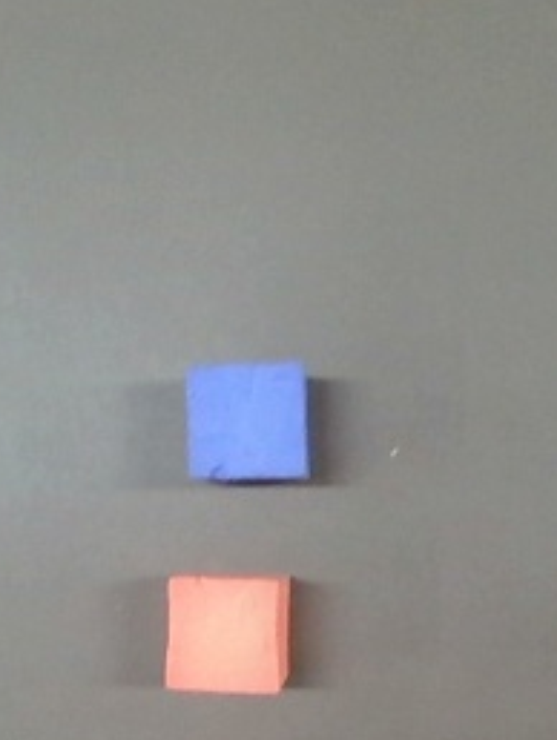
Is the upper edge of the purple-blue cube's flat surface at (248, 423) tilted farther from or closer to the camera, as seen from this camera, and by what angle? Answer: 3 degrees farther.
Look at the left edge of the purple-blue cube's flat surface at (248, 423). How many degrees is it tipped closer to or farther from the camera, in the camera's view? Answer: 6 degrees farther.
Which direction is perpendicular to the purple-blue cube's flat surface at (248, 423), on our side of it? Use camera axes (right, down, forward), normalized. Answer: (-0.08, -0.10, -0.99)
